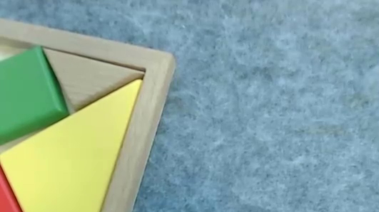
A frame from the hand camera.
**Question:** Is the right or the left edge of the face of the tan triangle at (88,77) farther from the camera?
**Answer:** Left

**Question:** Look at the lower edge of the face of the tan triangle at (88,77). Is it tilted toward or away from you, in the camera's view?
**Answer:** Toward

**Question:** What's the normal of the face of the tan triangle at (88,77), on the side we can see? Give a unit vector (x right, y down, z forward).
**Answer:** [-0.17, -0.40, -0.90]

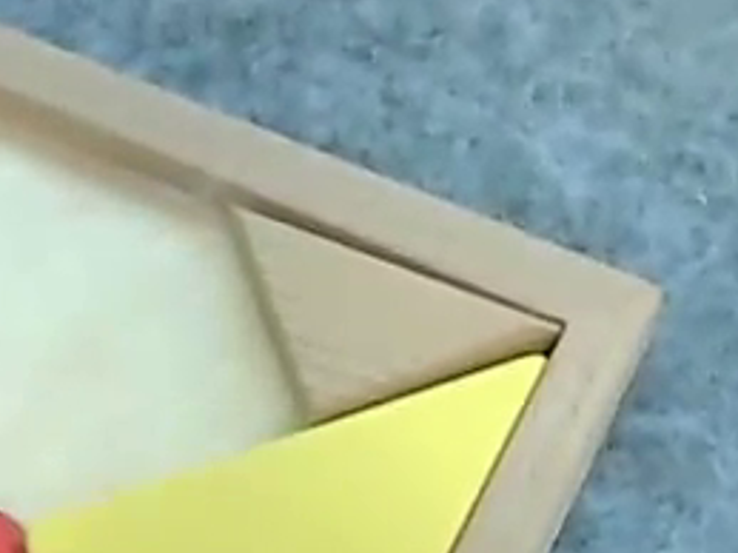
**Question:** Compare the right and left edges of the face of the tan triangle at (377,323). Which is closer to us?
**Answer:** Right

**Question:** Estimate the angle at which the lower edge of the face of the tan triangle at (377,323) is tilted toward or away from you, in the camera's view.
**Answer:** 28° toward

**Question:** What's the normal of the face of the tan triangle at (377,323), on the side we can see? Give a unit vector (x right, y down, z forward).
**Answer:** [-0.14, -0.49, -0.86]

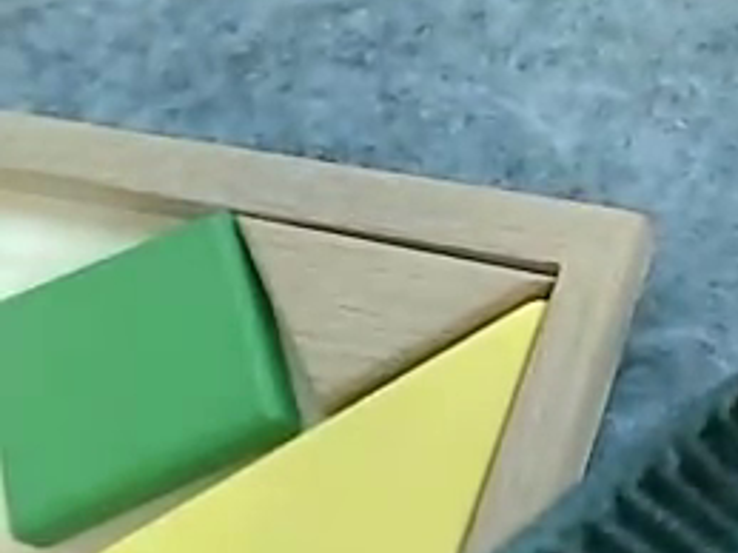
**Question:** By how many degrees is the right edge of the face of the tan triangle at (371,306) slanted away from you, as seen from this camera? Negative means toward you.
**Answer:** -24

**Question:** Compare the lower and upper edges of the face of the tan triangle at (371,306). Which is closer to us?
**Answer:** Lower

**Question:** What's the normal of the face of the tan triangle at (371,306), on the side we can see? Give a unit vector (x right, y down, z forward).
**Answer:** [-0.38, -0.40, -0.83]

